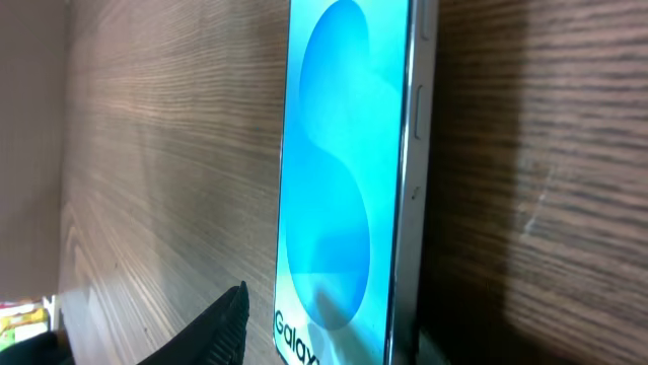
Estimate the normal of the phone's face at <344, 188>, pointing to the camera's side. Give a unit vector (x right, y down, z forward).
(-0.81, -0.02, -0.59)
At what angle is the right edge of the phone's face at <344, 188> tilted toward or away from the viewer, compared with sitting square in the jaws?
54° toward the viewer
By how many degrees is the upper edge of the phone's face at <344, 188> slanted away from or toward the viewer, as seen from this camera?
1° away from the viewer
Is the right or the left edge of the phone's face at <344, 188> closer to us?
the right edge
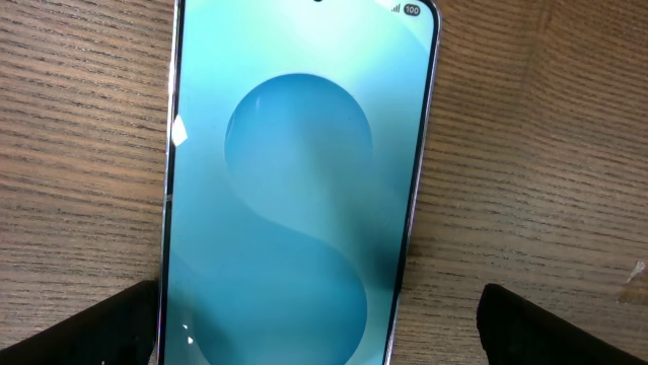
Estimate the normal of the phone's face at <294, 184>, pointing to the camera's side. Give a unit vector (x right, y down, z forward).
(0.14, 0.20, -0.97)
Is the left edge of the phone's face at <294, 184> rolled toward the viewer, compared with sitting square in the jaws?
yes
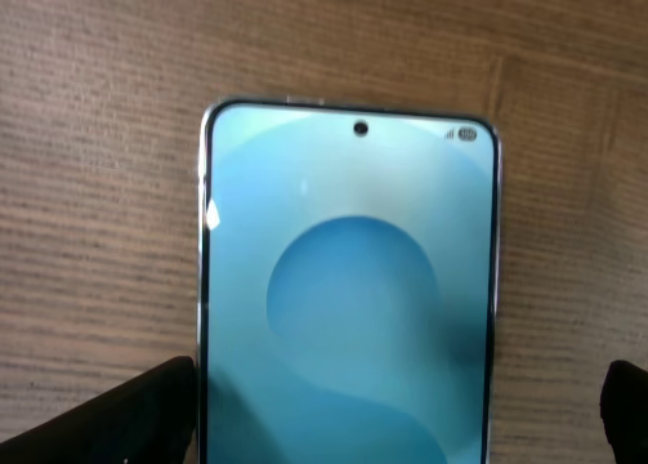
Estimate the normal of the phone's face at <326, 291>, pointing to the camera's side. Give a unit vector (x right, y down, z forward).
(-0.01, 0.08, -1.00)
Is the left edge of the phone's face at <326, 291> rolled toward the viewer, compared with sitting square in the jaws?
yes
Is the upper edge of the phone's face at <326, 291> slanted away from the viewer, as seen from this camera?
no
